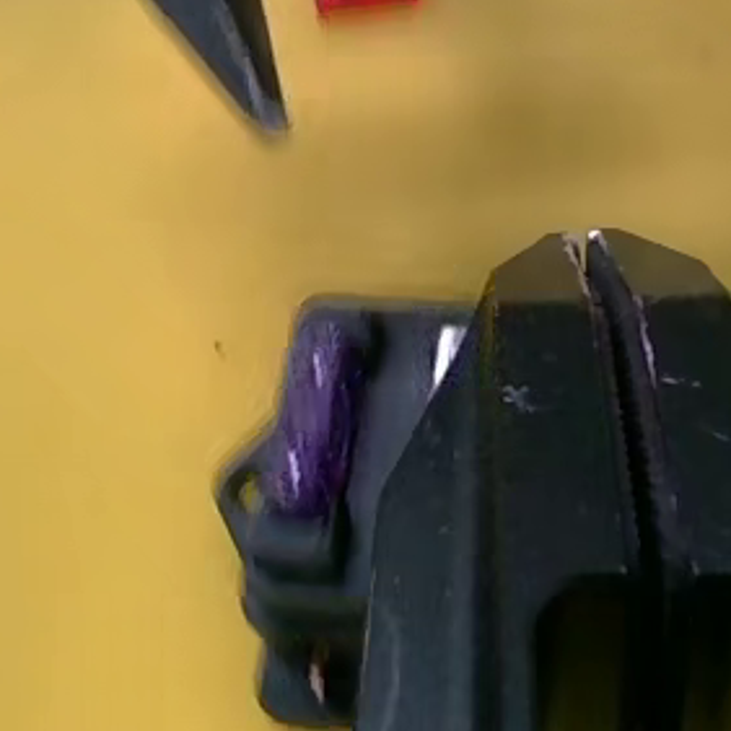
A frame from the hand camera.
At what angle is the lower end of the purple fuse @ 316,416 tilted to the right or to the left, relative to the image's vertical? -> 10 degrees left
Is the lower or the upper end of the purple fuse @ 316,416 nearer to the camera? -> lower
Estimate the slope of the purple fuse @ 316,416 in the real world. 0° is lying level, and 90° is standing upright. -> 6 degrees
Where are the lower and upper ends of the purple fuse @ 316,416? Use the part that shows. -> 299,517 and 333,320
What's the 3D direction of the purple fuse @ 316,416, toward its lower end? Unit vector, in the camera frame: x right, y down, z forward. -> [-0.12, 0.87, -0.48]
